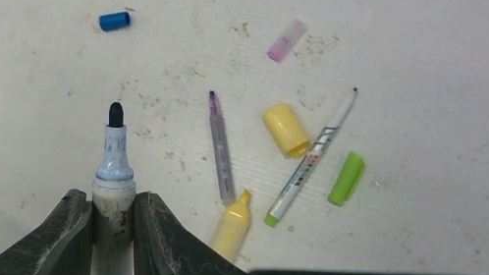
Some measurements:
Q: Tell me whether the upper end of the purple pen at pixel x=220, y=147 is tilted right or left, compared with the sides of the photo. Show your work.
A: Ends: upper x=212, y=90; lower x=229, y=204
Result: Left.
